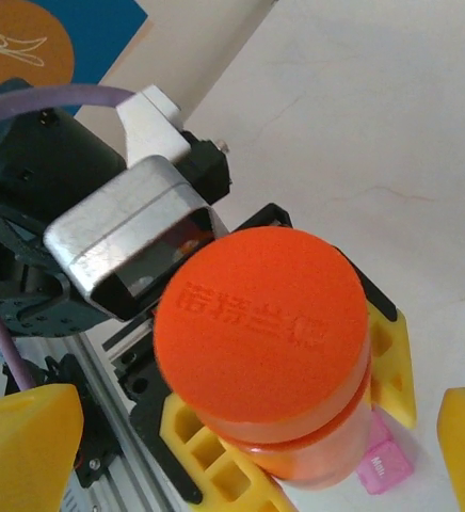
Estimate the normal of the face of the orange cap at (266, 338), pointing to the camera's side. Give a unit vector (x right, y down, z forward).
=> (-0.17, -0.53, -0.83)
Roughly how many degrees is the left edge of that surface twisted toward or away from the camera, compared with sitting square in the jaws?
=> 7 degrees away
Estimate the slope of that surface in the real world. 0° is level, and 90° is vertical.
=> 25 degrees
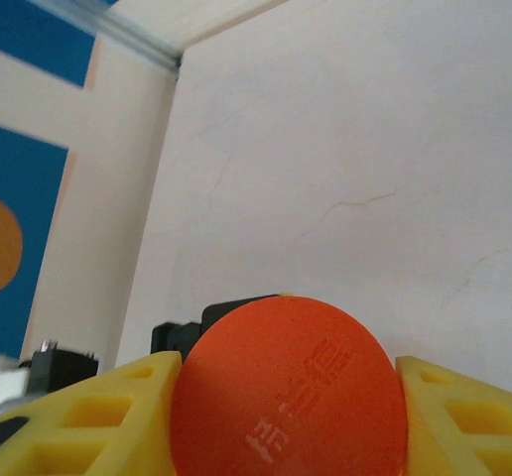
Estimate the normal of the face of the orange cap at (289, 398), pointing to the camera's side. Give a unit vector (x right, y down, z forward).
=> (-0.08, -0.41, -0.91)
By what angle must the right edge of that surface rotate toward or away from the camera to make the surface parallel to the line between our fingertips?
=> turn it 1 degree away from the camera
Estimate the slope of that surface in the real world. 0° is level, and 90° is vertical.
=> 42 degrees
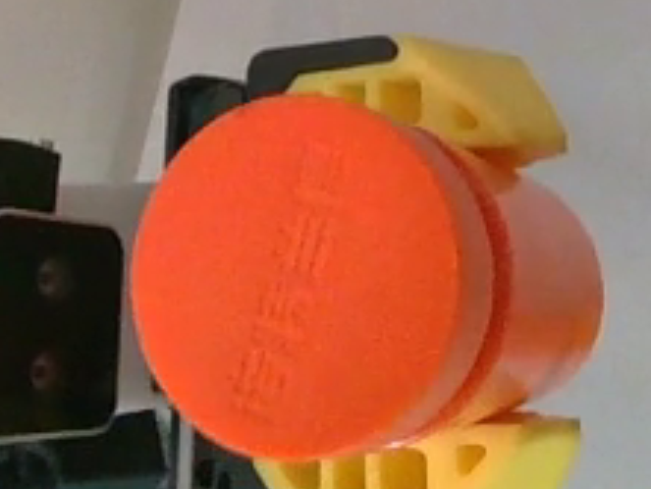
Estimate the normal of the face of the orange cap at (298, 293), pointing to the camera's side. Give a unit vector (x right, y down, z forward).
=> (-0.31, -0.13, -0.94)
